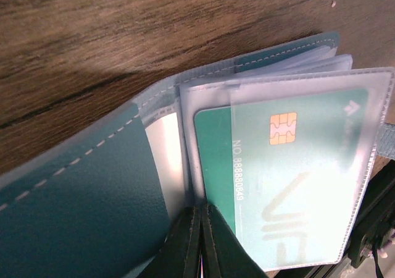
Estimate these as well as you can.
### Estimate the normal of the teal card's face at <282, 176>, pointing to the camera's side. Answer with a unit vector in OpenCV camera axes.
x=0.05, y=0.50, z=-0.86

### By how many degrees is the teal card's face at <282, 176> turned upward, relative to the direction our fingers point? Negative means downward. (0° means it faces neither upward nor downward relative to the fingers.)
-4

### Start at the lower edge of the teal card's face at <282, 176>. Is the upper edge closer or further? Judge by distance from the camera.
closer

